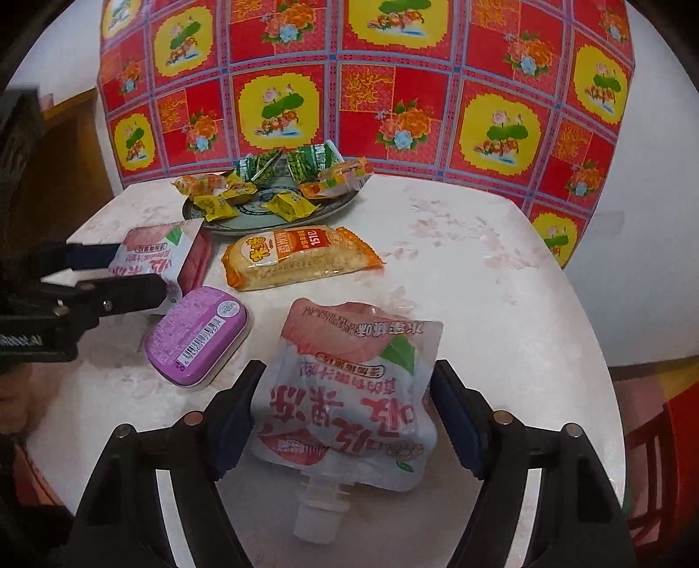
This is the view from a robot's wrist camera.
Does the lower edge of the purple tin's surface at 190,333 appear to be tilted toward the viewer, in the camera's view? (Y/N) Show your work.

Normal (right, down, forward): (0.03, -0.70, -0.71)
Result: Y

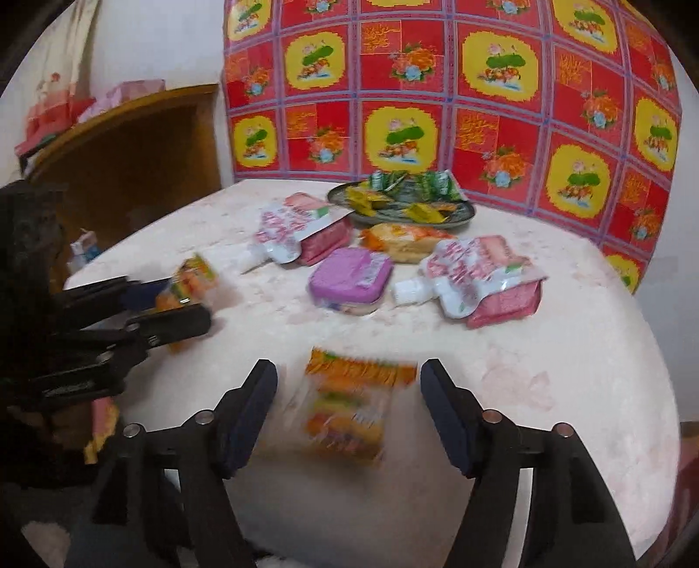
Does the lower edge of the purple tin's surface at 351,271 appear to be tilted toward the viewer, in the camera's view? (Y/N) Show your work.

Normal (right, down, forward): (-0.03, -0.81, -0.59)
Result: Y

